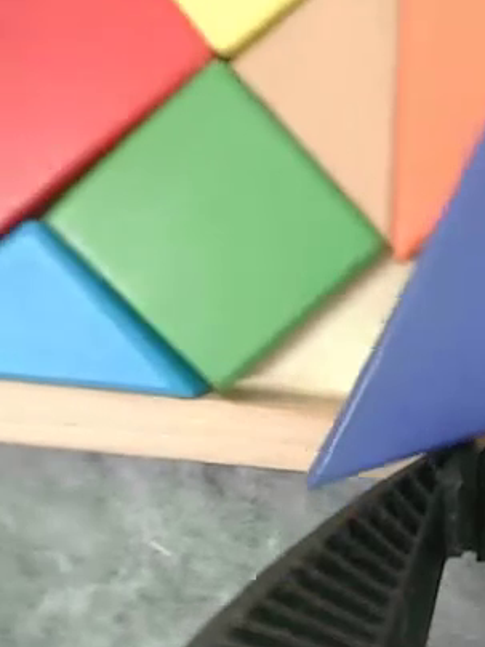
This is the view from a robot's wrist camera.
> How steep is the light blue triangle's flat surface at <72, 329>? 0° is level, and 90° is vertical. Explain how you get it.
Normal (right, down, forward): [-0.26, 0.18, -0.95]
Up: [-0.24, 0.14, -0.96]
Result: 3 degrees.
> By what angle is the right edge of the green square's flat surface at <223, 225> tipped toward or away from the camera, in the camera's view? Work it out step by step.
Normal (right, down, forward): [-0.23, 0.15, -0.96]
Result: 15 degrees toward the camera.
